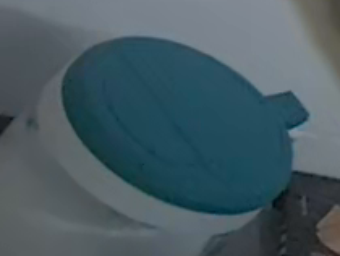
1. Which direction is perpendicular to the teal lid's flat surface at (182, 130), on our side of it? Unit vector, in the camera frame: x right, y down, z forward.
[0.51, -0.59, -0.63]
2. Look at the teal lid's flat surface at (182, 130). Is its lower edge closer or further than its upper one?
Closer.
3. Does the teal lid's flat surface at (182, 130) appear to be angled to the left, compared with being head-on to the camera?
No.
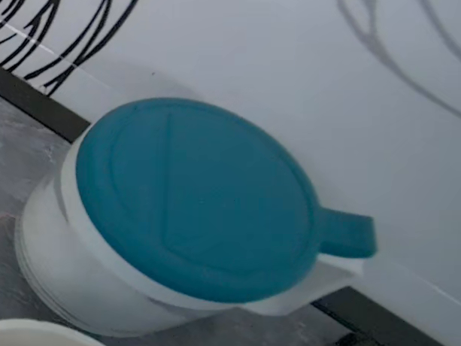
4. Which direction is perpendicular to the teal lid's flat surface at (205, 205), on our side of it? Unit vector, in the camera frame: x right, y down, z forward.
[0.52, -0.46, -0.72]
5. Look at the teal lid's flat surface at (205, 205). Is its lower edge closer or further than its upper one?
Closer.
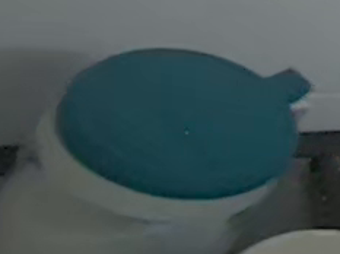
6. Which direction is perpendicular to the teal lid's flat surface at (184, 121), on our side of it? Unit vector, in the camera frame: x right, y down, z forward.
[0.33, -0.68, -0.65]
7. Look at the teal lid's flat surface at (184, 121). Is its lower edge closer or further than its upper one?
Closer.
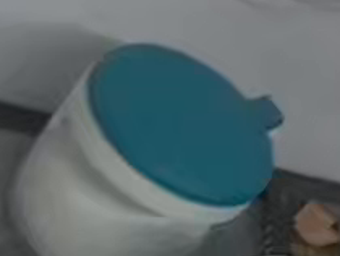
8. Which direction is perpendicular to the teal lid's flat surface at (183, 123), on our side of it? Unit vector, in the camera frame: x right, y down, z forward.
[0.49, -0.60, -0.64]
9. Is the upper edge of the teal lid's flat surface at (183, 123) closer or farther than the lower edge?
Farther.
